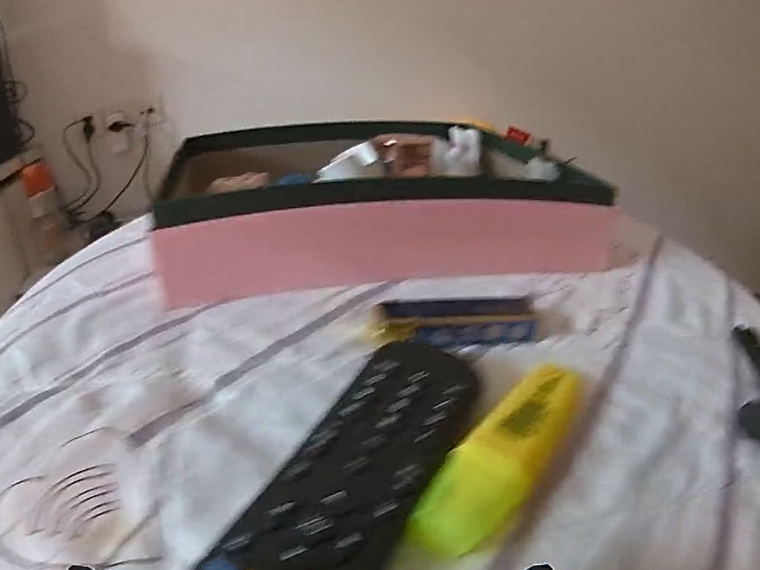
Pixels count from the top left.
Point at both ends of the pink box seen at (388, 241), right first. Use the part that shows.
(621, 236) and (156, 274)

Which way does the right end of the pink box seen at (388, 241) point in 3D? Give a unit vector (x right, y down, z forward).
x=0.96, y=-0.11, z=0.24

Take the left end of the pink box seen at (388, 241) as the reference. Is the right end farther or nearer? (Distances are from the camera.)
farther

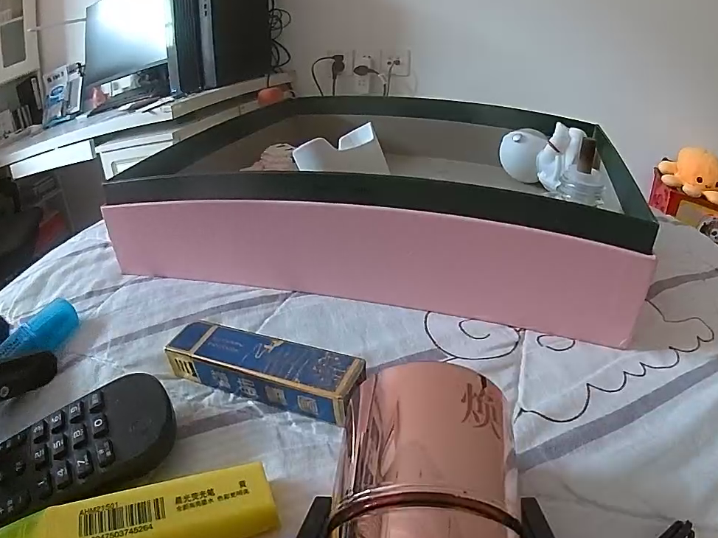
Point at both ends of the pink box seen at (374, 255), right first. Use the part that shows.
(647, 309) and (99, 236)

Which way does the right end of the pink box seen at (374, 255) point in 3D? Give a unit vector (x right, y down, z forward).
x=0.94, y=0.14, z=-0.31

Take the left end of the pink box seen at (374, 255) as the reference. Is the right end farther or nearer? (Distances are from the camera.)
nearer

